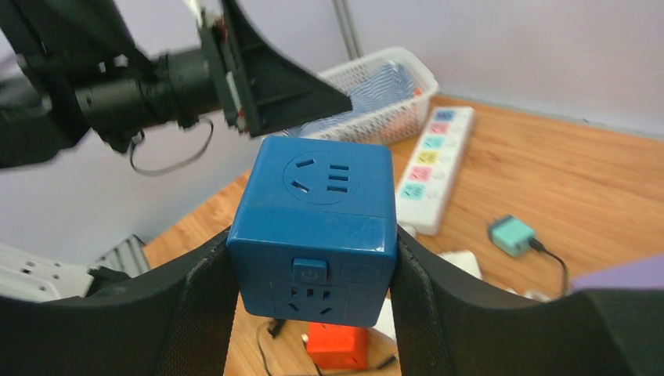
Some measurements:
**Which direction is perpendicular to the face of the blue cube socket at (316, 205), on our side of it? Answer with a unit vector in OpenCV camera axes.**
x=0.06, y=-0.66, z=-0.75

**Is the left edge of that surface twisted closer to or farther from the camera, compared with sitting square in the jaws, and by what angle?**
3° closer to the camera

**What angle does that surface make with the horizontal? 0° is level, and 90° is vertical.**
22°

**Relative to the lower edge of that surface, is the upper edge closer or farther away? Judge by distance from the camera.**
Farther away

